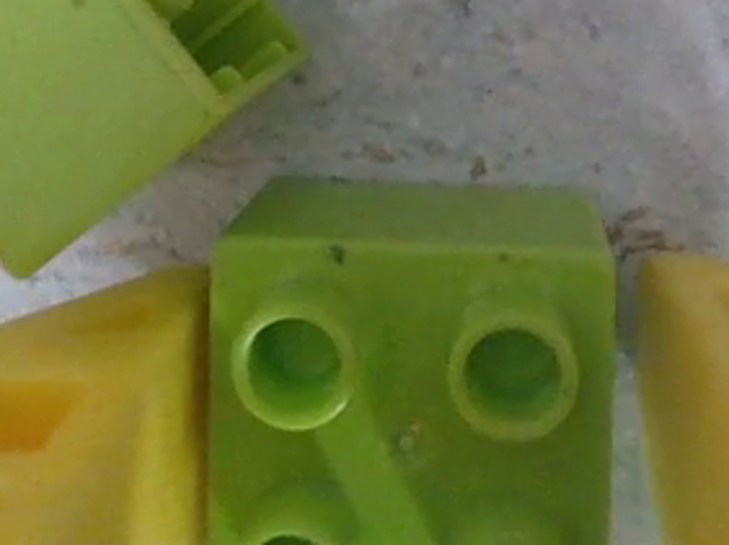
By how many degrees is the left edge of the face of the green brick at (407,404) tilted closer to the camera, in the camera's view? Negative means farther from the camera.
-3
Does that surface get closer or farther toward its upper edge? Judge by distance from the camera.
Closer.
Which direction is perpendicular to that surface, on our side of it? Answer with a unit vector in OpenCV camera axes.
x=-0.09, y=0.32, z=-0.94
